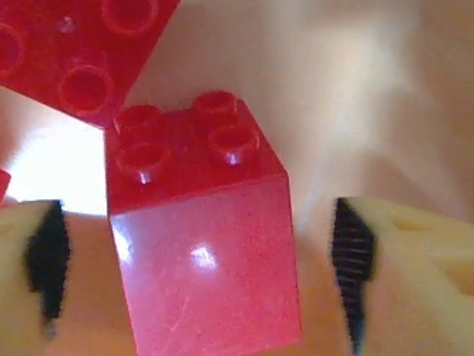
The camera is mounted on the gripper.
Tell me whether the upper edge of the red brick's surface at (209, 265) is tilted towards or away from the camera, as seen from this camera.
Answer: Towards.
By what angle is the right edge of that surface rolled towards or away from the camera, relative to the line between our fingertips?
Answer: 8° away.
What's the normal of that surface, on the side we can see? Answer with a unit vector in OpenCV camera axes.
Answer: (0.21, 0.49, -0.84)
